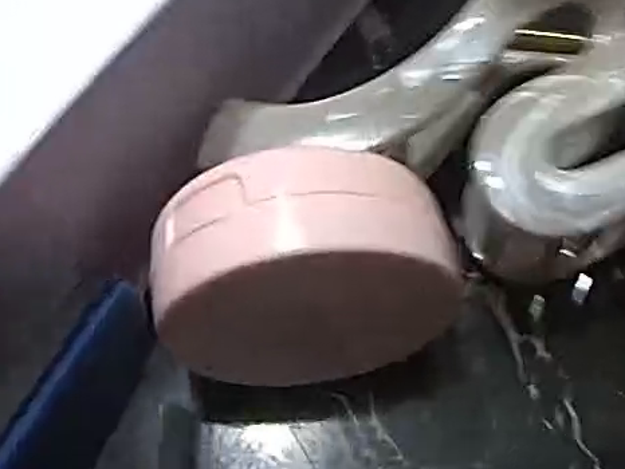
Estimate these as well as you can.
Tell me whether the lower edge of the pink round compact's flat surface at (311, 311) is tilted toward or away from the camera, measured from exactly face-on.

away

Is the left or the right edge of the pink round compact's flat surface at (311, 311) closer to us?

left

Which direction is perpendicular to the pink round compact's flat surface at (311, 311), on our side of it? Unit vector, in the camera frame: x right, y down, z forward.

[0.15, 0.82, -0.55]

